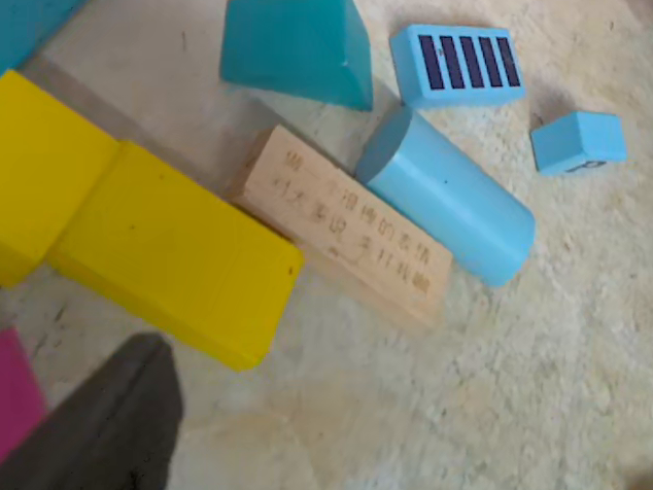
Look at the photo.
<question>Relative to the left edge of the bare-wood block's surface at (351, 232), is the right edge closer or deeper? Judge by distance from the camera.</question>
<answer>Deeper.</answer>
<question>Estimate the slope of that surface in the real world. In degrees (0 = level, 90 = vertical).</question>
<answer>1°.</answer>
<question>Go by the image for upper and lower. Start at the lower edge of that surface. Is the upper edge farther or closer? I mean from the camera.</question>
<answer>Farther.</answer>
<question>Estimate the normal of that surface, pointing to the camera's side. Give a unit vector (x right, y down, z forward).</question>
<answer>(0.50, -0.18, -0.85)</answer>
